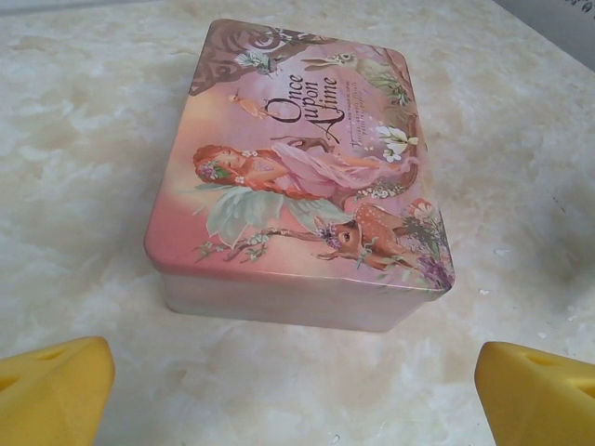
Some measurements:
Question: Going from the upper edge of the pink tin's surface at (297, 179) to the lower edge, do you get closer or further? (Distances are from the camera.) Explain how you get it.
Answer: Normal (right, down, forward): [0.19, -0.54, -0.82]
Result: Closer

